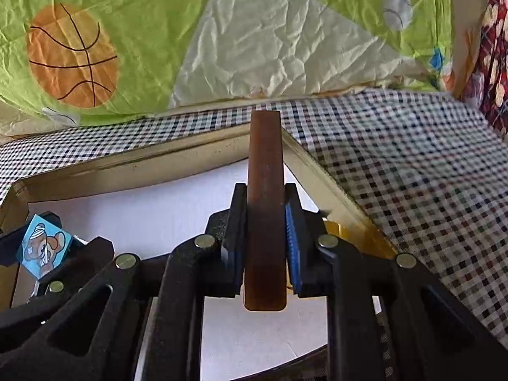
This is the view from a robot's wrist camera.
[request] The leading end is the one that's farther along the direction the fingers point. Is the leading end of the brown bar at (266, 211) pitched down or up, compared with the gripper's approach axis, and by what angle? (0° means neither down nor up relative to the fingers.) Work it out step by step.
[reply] Ends: upper (265, 110); lower (267, 311)
Axis, lower to upper (right, down, forward): x=0.01, y=-0.92, z=0.40
Fingers: x=0.03, y=-0.49, z=0.87
Result: Up by 37 degrees.
